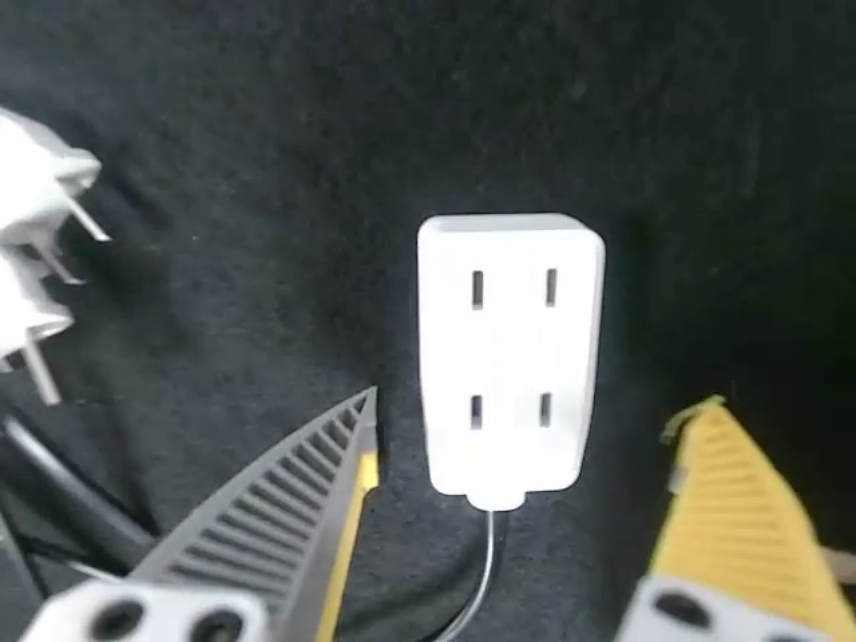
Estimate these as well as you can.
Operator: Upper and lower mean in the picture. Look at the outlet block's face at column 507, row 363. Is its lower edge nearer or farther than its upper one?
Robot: farther
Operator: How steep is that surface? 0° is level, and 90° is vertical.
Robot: 2 degrees
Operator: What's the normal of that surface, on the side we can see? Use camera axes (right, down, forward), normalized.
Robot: x=-0.10, y=0.32, z=-0.94
